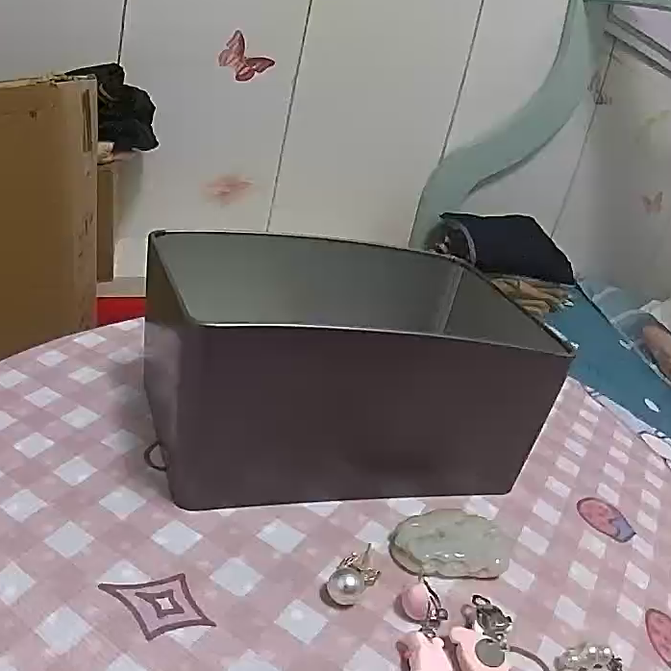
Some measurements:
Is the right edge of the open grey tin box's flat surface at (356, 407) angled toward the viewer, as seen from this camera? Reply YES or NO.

NO

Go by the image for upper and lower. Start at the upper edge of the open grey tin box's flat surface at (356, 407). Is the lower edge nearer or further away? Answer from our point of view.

further away

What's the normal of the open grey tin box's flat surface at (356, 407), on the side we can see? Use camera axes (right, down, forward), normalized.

[0.34, 0.46, -0.82]

